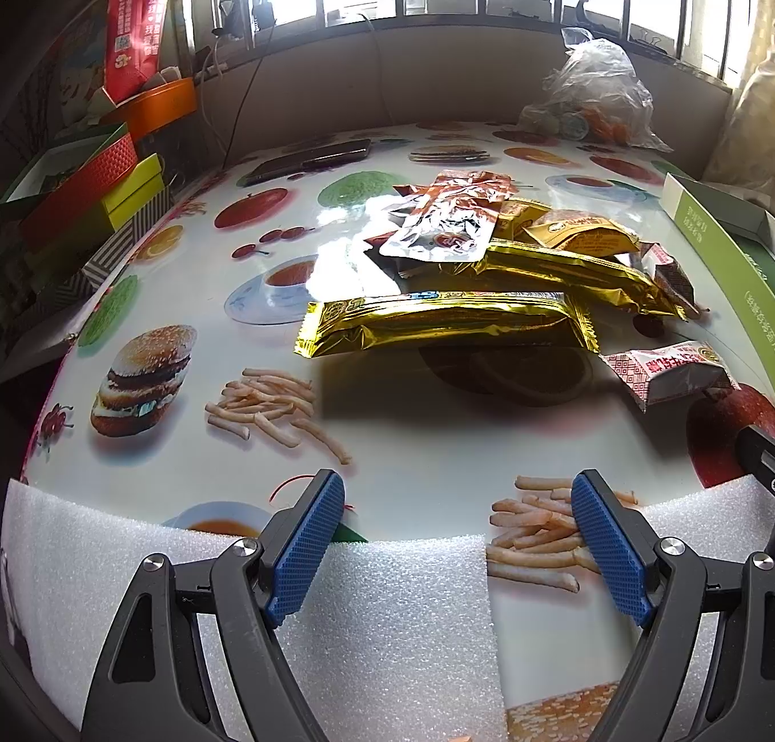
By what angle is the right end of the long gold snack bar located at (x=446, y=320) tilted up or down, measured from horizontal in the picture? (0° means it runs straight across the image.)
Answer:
up by 2°
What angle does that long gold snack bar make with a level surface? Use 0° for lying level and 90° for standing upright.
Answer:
1°
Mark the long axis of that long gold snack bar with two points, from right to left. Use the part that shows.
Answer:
(x=598, y=319) and (x=294, y=329)
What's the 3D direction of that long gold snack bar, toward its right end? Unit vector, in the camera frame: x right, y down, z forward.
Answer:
[0.99, -0.04, -0.15]
